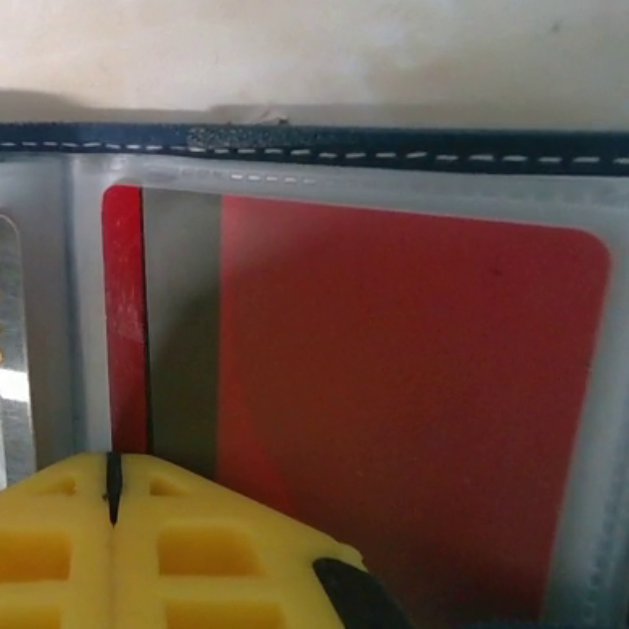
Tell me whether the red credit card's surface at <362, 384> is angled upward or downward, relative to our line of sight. Downward.
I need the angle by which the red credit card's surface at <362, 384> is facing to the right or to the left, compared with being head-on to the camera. To the left by 4 degrees.
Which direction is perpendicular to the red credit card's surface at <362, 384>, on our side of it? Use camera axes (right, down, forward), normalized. x=-0.12, y=0.32, z=-0.94
